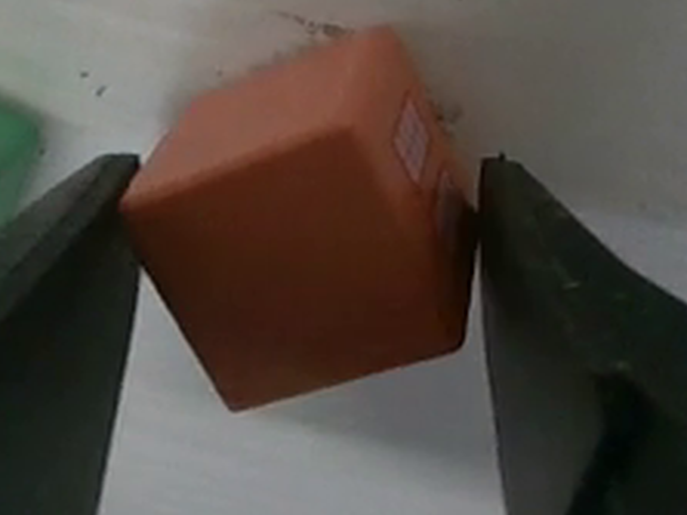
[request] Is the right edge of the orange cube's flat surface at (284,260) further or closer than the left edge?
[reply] closer
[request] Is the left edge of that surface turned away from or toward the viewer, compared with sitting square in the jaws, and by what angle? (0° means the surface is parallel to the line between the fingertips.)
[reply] 9° away from the viewer
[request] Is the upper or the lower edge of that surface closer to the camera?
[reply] the upper edge
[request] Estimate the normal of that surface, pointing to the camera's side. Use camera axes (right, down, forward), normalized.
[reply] (-0.18, 0.53, -0.83)
